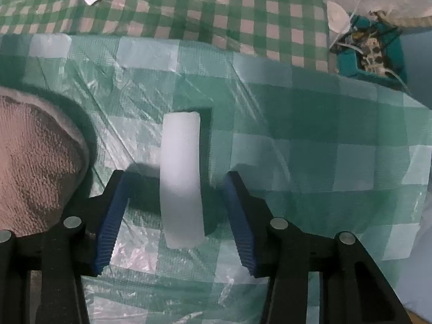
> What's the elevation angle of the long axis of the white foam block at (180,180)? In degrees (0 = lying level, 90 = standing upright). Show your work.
Ends: lower (182,248); upper (177,112)
Axis, upper to lower (right, down, forward): x=0.04, y=1.00, z=0.06
Up: x=0.12, y=0.05, z=-0.99
Result: 0°
